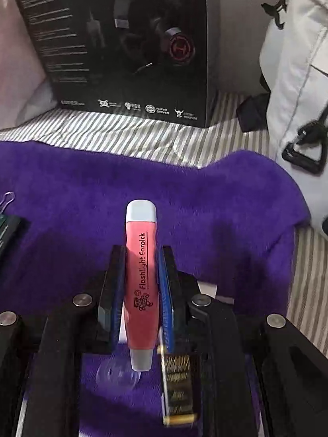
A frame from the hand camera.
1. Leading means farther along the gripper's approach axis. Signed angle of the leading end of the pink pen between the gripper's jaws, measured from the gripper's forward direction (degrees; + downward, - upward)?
-47
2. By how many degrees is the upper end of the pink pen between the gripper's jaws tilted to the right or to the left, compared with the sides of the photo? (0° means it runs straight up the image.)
0 degrees
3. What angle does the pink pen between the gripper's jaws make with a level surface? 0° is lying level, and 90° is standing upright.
7 degrees
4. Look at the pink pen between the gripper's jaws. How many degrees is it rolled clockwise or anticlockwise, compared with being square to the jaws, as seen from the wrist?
0 degrees
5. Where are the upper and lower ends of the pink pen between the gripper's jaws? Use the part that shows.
[141, 199] and [141, 371]
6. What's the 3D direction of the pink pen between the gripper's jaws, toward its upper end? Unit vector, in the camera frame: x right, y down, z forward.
[-0.04, -0.93, 0.37]
